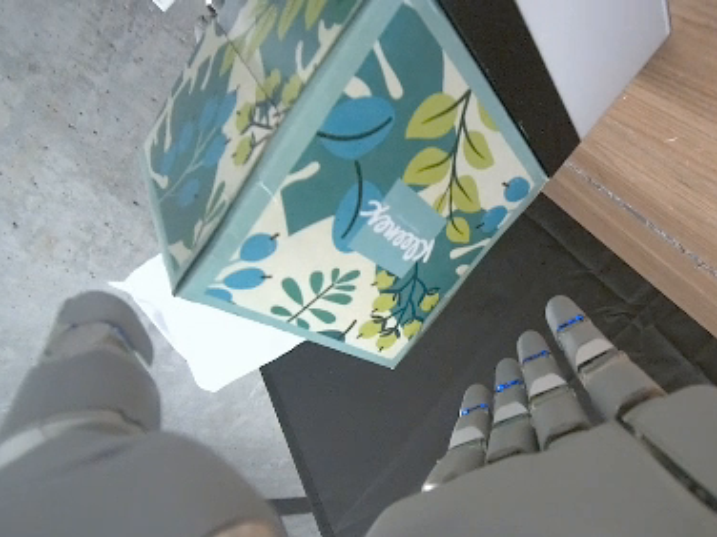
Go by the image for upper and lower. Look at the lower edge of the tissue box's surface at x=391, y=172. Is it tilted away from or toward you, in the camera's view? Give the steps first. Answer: Normal (right, down, forward): [0.34, 0.54, -0.77]
Result: away
